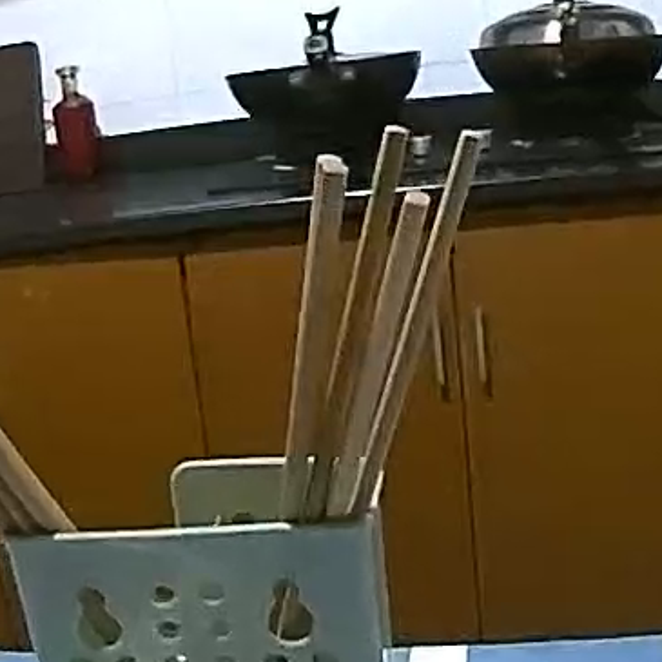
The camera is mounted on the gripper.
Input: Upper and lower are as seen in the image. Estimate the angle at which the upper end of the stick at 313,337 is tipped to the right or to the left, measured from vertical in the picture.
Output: 7 degrees right.
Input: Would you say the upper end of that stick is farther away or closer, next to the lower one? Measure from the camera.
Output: Closer.
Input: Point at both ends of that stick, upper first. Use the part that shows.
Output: 335,155 and 293,519
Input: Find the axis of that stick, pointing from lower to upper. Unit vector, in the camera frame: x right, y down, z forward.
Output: [0.11, -0.88, -0.46]
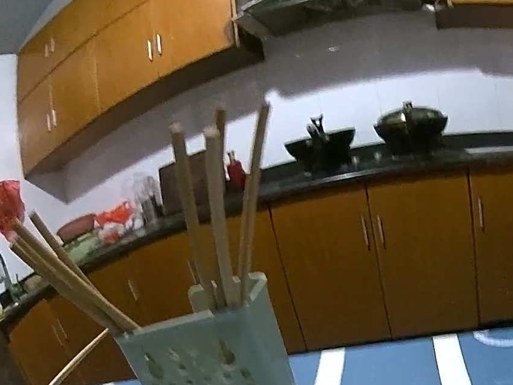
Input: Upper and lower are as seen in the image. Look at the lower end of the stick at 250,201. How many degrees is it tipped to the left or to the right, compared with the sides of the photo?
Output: 7 degrees left.
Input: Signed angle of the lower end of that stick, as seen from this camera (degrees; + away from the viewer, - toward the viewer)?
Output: 14
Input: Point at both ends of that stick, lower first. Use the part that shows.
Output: 243,302 and 266,101
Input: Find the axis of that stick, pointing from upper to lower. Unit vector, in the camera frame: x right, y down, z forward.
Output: [-0.08, 0.97, 0.21]
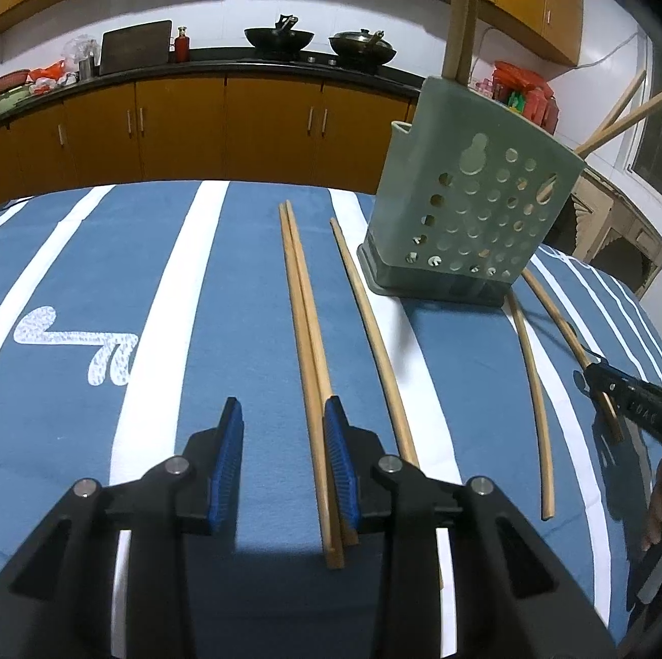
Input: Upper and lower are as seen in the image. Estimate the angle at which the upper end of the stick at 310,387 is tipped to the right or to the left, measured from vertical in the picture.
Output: 8 degrees left.
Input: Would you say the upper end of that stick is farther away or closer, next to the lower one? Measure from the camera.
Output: Farther away.
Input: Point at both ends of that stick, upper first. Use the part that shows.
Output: 281,204 and 334,569
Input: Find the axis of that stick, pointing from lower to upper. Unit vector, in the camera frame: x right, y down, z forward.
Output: [-0.18, -0.75, 0.63]
